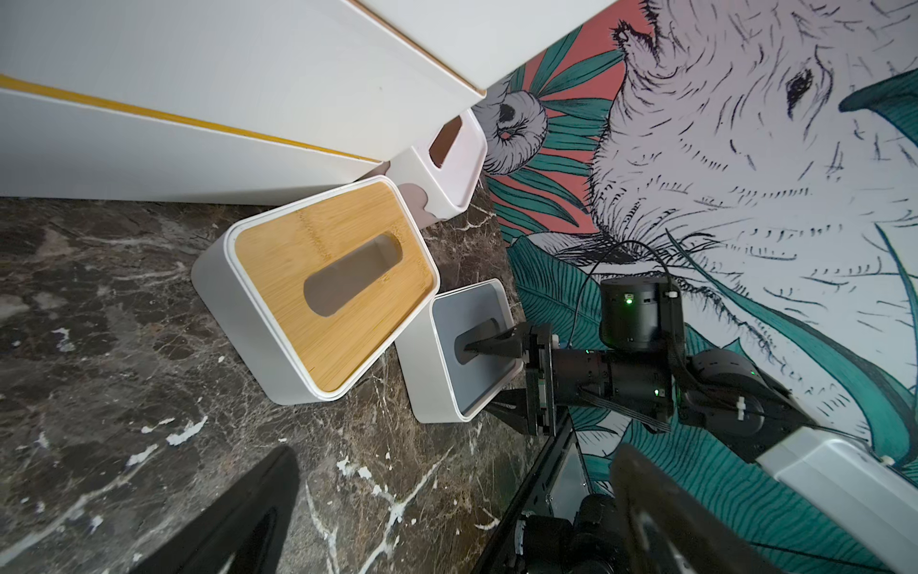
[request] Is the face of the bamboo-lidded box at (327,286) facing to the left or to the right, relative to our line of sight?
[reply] right
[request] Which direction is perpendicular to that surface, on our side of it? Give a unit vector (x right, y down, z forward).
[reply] x=0.81, y=-0.26, z=-0.52
